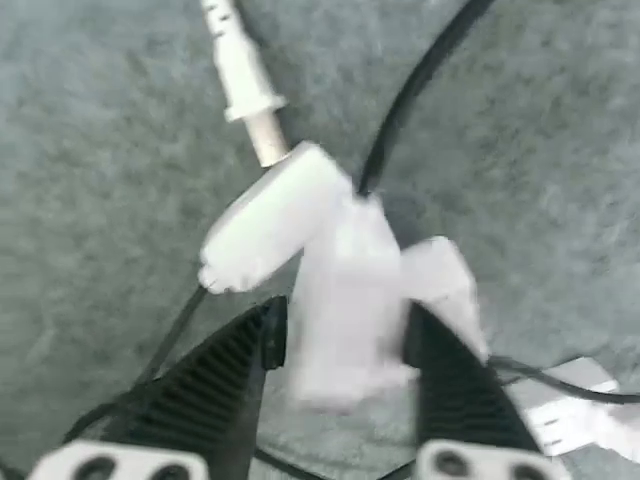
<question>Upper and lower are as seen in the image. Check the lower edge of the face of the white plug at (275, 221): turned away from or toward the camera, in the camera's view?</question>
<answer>away</answer>
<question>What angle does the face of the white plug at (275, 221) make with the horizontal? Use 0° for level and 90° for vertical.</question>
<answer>1°</answer>
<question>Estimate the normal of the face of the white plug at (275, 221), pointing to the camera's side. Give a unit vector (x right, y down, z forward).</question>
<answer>x=0.14, y=0.32, z=-0.94</answer>
